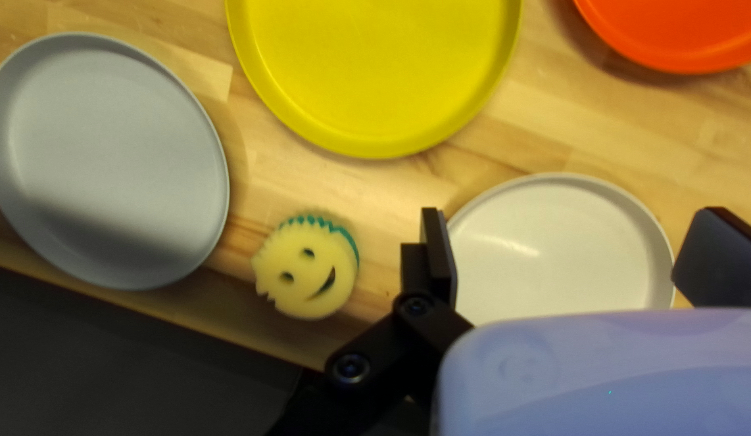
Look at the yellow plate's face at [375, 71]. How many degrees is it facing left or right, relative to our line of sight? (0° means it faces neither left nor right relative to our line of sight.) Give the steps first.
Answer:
Normal (right, down, forward): x=-0.10, y=0.29, z=-0.95
Result: 6° left
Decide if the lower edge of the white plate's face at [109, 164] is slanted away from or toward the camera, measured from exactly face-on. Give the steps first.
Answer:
Normal (right, down, forward): x=-0.08, y=0.28, z=-0.96
Result: away from the camera
